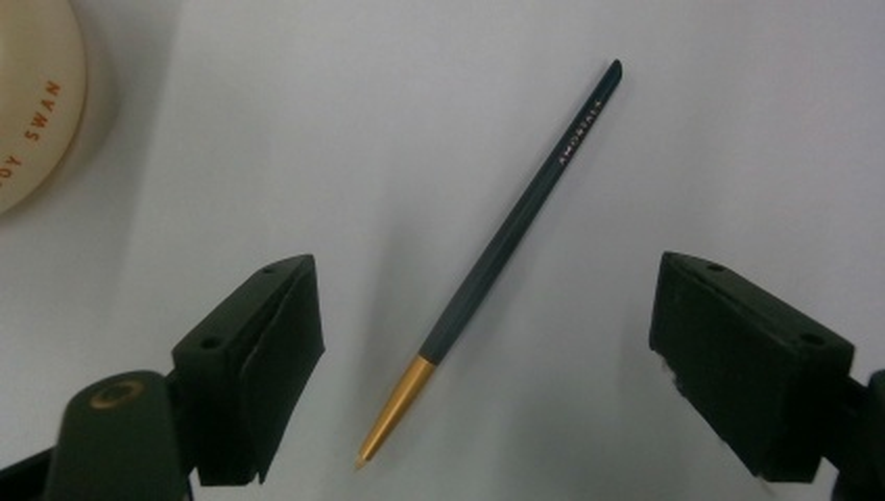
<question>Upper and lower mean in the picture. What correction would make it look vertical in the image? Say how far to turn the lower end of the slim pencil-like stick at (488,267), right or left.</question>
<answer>Turn it right by 33°</answer>
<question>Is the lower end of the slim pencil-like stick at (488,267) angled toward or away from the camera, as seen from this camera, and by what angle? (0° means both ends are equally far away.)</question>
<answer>Toward the camera by 4°</answer>
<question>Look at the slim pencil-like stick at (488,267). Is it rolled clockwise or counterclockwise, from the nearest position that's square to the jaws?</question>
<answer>Clockwise</answer>
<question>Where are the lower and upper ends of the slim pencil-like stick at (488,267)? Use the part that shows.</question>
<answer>(358,466) and (620,62)</answer>
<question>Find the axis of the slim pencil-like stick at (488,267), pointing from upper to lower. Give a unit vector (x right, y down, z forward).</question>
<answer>(-0.55, 0.84, -0.03)</answer>
